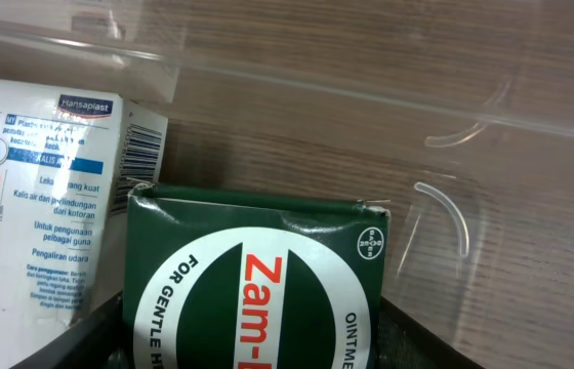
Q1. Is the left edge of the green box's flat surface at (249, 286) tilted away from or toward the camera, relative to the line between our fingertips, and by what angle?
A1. toward by 1°

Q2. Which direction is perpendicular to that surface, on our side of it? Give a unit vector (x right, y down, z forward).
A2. [0.11, 0.02, -0.99]

